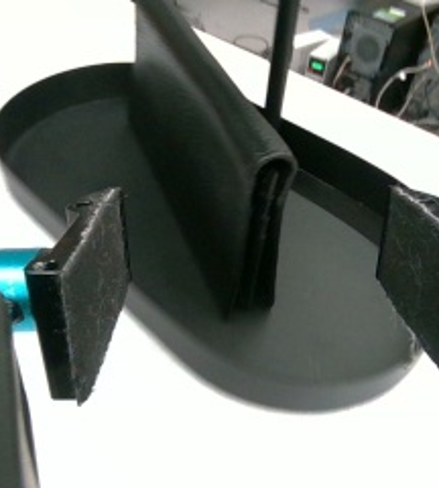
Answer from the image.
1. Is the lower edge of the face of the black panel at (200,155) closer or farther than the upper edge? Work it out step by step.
Normal (right, down, forward): [-0.92, 0.18, -0.35]
Result: farther
